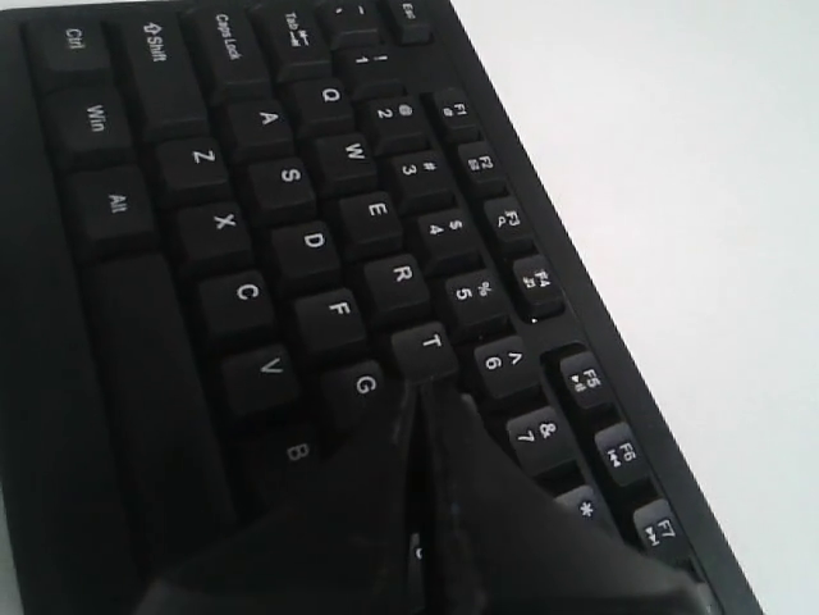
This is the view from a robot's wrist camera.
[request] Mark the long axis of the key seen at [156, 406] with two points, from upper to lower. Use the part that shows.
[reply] [120, 260] and [193, 558]
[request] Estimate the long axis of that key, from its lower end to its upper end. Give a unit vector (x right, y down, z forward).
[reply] x=-0.36, y=-0.89, z=0.27
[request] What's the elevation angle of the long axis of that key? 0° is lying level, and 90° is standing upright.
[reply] 0°
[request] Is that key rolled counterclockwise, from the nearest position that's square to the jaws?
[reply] Yes
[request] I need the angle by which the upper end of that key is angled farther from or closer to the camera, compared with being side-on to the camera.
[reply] 16° farther
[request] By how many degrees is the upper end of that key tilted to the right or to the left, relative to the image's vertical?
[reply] 14° left
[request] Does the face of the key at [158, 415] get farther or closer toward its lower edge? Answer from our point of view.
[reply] Closer
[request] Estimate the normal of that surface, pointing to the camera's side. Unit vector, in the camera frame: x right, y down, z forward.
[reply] x=0.23, y=-0.37, z=-0.90
